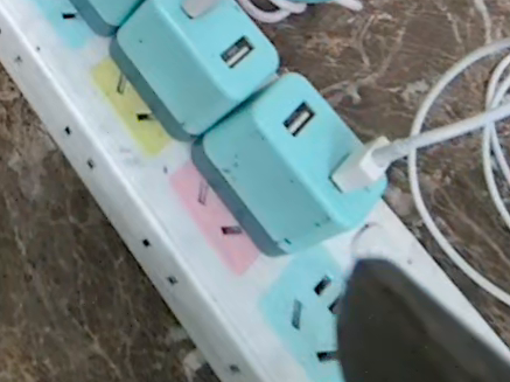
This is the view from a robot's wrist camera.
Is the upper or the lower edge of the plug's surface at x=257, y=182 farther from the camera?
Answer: Lower.
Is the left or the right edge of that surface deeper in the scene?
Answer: Left.
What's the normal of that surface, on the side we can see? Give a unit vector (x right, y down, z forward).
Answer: (-0.57, 0.58, -0.58)
